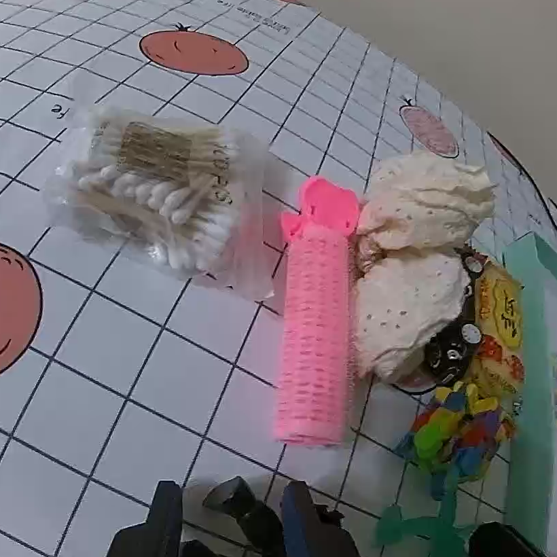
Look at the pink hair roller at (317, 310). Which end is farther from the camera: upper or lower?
the upper end

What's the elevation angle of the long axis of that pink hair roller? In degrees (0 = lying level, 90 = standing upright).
2 degrees

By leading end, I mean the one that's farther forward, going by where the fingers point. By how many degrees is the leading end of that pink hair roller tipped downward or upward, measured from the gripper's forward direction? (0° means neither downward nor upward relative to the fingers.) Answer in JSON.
{"direction": "up", "degrees": 60}

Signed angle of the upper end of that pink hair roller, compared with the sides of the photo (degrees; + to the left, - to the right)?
-2

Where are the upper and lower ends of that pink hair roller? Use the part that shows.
(319, 176) and (309, 445)

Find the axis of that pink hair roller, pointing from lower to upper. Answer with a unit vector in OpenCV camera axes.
(0.07, -0.85, 0.52)

